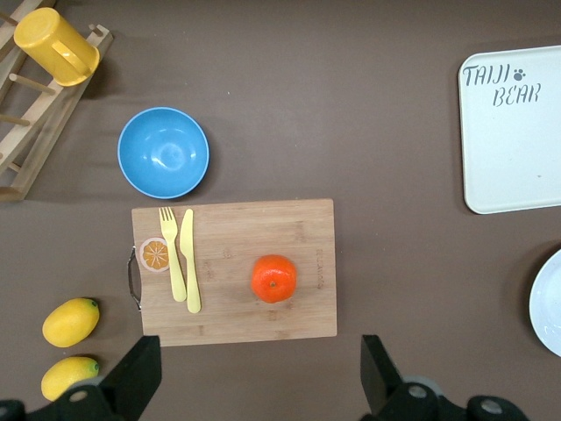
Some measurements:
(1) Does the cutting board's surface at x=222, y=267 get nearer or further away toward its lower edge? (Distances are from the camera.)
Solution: further away
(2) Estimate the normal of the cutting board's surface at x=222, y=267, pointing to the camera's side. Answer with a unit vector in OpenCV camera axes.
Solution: x=0.03, y=0.08, z=-1.00
